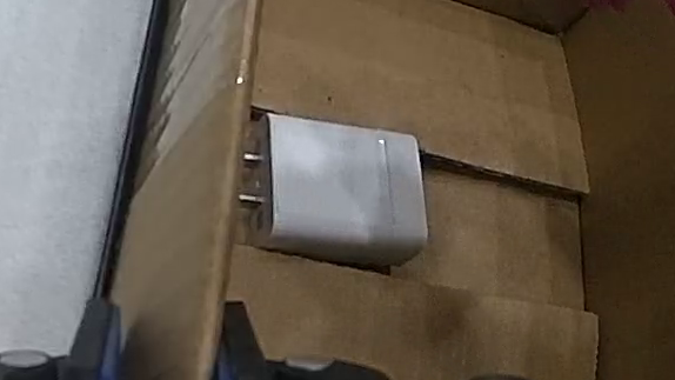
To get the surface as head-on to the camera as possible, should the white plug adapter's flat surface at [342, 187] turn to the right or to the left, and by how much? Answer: Turn it to the left by 27 degrees
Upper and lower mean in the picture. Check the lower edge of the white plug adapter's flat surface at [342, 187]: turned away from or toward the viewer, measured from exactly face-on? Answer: Toward the viewer
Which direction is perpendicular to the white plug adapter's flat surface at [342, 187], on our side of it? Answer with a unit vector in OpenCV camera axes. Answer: [0.42, -0.39, -0.82]
